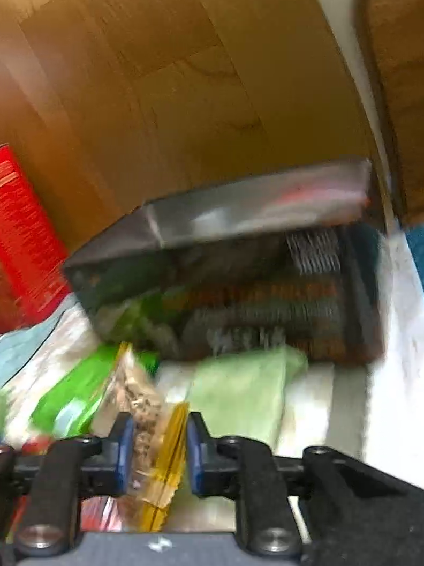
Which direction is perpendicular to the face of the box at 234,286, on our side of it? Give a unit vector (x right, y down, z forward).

(-0.40, 0.48, -0.78)

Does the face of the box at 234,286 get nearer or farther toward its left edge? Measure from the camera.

Farther.

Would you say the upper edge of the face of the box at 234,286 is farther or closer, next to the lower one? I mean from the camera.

Closer.

